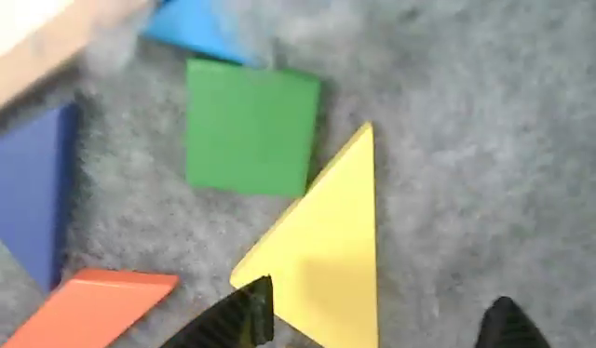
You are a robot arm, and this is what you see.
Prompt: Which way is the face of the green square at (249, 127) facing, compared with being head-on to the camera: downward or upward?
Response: Down

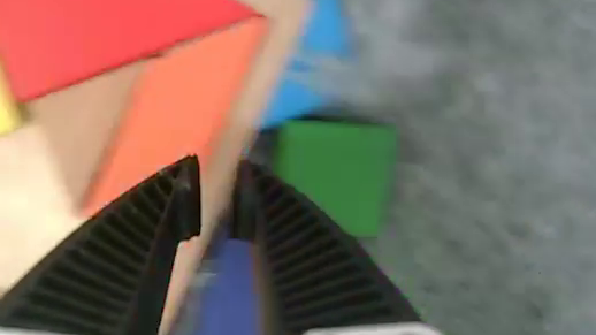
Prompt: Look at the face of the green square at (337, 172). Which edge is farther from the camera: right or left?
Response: Right

